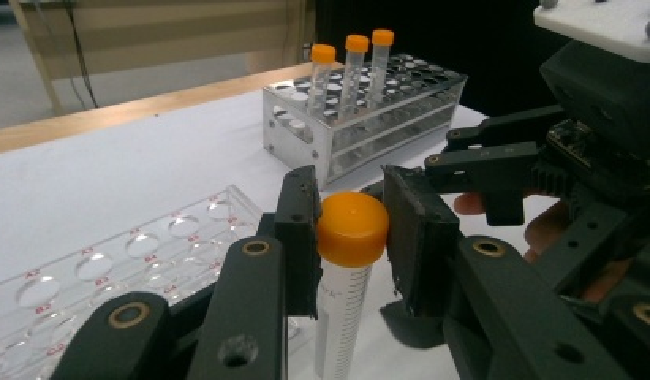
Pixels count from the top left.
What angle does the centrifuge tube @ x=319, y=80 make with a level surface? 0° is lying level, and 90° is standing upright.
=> 87 deg
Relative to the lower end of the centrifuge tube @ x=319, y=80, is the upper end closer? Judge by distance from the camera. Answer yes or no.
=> yes
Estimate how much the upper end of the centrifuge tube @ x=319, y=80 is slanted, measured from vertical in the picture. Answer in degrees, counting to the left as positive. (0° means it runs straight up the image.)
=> -8
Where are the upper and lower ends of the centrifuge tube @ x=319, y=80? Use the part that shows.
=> x=324, y=44 and x=314, y=115
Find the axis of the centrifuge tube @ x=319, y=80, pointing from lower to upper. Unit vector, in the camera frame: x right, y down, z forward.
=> (0.15, -0.76, -0.63)
